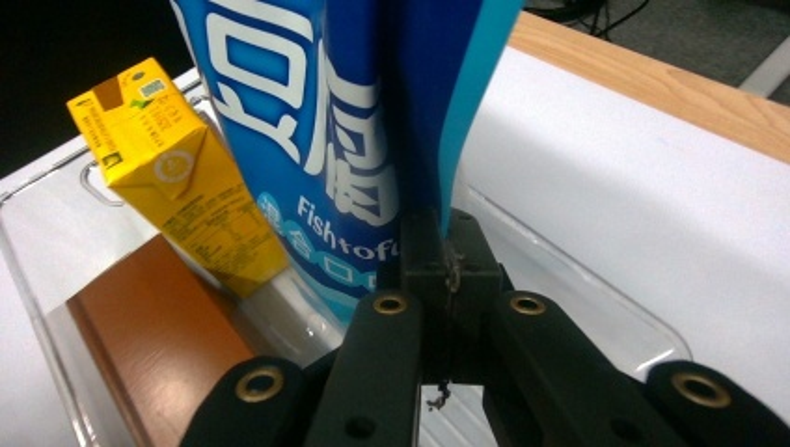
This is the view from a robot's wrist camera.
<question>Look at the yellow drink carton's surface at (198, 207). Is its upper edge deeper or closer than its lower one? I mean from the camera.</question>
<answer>Closer</answer>
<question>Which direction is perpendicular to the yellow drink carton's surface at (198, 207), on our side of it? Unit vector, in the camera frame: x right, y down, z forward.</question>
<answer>[0.60, 0.62, -0.50]</answer>
